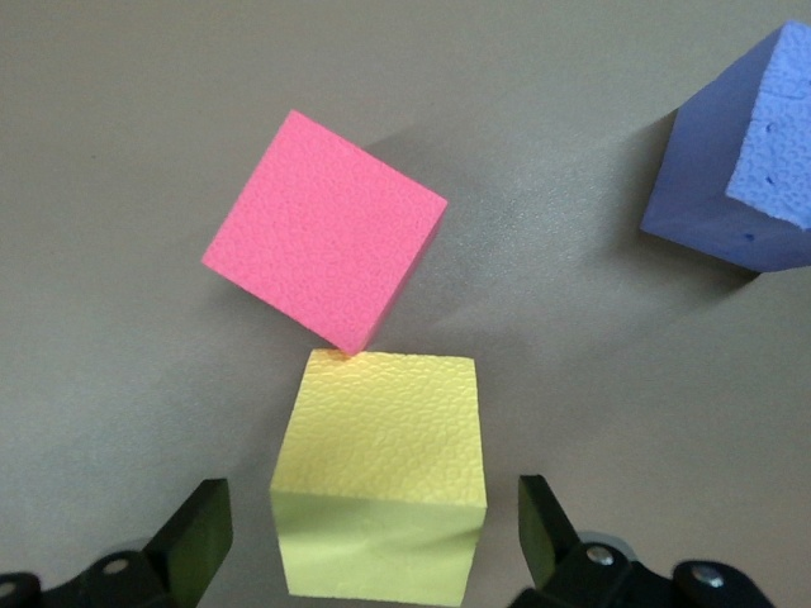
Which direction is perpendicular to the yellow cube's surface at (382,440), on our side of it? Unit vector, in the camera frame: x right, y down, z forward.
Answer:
[0.03, -0.80, -0.60]
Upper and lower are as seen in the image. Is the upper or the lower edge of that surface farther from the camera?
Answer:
Upper.
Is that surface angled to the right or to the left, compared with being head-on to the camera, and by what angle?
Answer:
0°.
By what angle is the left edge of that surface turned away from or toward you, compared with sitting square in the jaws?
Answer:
Toward by 2°.
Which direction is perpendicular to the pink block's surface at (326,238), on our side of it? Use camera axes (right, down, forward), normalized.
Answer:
[-0.04, -0.03, -1.00]
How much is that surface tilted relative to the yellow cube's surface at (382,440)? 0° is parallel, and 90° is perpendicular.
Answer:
52°.
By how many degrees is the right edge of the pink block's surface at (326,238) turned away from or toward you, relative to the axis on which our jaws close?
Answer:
Toward by 2°.
